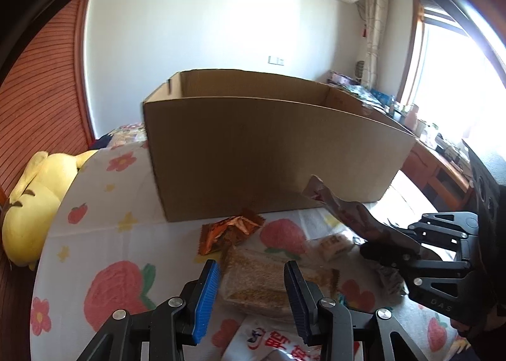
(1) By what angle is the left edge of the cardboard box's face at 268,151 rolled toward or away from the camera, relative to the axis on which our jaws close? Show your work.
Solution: Normal (right, down, forward): [0.23, 0.63, -0.74]
Line between the fingertips: [1.00, 0.01, 0.02]
Result: Toward the camera by 13 degrees.
